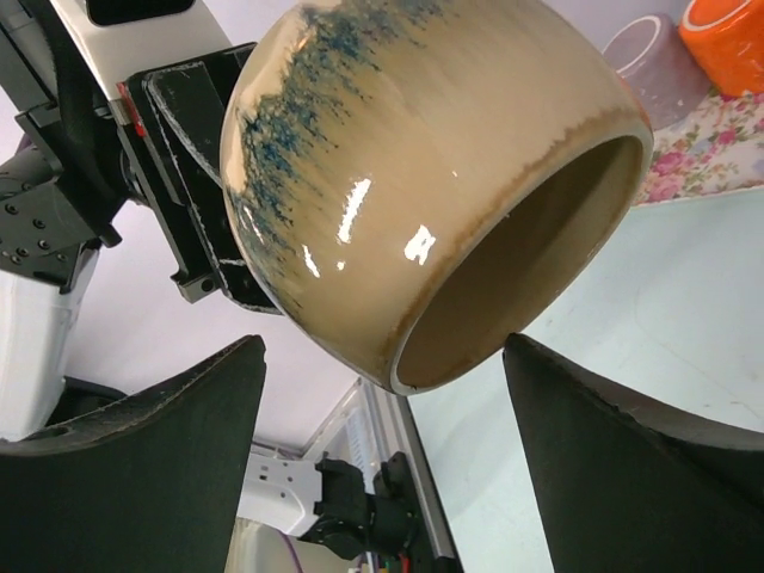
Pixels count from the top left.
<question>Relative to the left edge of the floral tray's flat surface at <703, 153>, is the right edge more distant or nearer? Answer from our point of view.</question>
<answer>Nearer</answer>
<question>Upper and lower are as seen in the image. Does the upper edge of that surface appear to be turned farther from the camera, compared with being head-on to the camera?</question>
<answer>Yes</answer>
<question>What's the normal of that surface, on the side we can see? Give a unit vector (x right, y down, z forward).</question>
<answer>(-0.81, -0.41, -0.41)</answer>
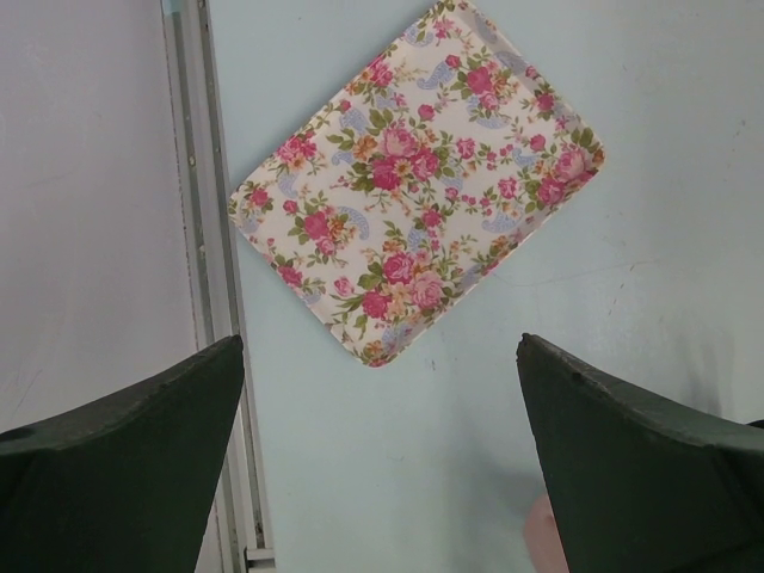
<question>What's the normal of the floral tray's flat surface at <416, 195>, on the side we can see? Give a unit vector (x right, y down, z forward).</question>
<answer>(-0.04, 0.00, -1.00)</answer>
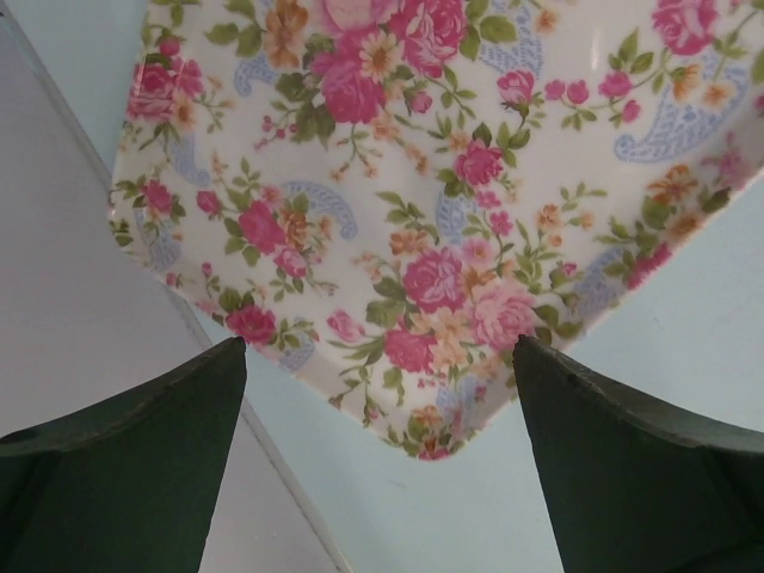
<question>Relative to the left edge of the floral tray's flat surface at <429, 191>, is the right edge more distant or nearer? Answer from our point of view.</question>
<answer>Nearer</answer>
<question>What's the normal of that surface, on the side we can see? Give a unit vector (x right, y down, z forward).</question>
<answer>(-0.33, 0.43, -0.84)</answer>
